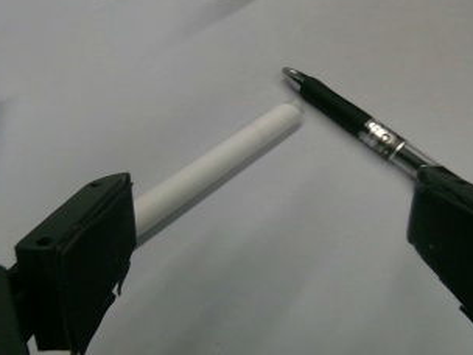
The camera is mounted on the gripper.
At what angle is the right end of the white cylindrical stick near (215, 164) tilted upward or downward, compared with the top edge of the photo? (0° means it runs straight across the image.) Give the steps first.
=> Ends: right (299, 106); left (128, 224)
Result: upward by 35°
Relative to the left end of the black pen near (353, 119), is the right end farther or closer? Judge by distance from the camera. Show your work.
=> Ends: right (430, 173); left (283, 70)
Axis, left to right (right, down, forward): (0.68, 0.63, -0.36)
Result: closer
